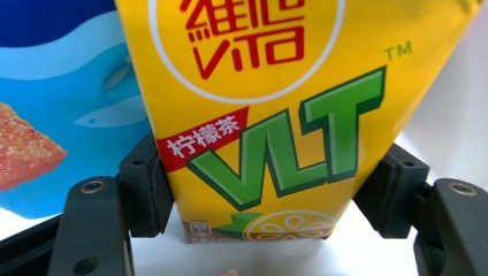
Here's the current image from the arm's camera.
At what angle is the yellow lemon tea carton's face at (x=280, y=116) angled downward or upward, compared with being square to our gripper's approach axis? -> down by 23°
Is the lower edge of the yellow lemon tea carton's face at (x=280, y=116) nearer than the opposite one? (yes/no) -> no
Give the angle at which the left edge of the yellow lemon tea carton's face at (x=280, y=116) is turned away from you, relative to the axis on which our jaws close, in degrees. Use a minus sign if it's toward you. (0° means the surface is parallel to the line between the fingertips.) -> -1
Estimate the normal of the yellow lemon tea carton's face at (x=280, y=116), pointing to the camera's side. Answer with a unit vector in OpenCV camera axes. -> [0.02, 0.65, -0.76]
